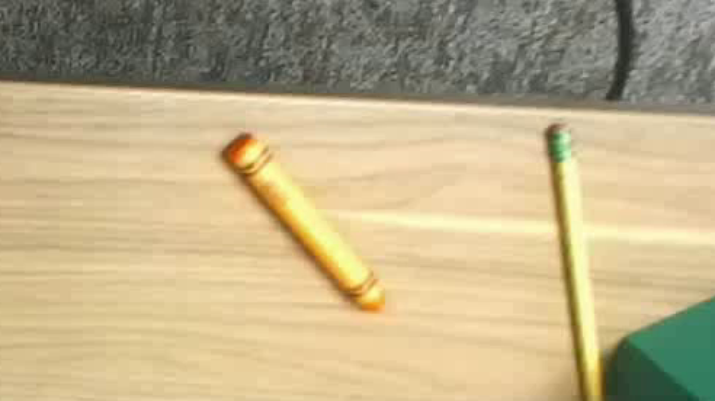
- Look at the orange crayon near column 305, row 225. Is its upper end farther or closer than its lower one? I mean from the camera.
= closer
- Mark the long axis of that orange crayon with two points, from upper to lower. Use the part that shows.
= column 233, row 139 and column 378, row 312
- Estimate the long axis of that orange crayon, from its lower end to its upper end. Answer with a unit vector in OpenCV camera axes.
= x=-0.57, y=-0.72, z=-0.40
